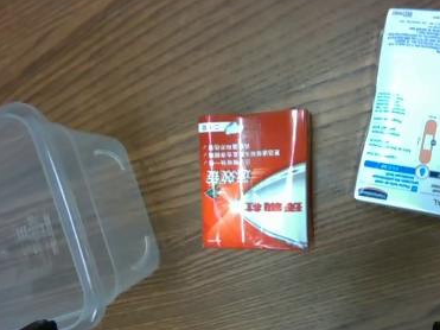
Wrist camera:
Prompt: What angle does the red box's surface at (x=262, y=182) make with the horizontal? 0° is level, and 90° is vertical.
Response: 1°.

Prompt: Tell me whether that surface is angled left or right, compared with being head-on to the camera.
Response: Left.

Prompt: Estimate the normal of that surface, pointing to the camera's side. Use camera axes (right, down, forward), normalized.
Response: x=-0.31, y=-0.02, z=-0.95

